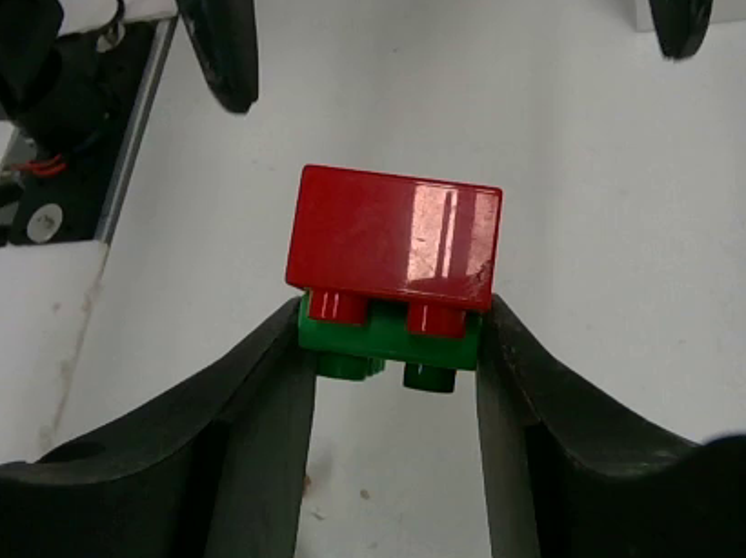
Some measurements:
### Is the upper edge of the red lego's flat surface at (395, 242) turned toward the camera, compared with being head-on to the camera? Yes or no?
no

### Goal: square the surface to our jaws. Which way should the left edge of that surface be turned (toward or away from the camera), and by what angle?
turn it toward the camera by 1 deg

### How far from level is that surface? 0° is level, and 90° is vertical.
23 deg

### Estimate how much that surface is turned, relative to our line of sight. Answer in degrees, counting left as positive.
4

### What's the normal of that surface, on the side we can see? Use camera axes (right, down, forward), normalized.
(-0.10, -0.09, -0.99)

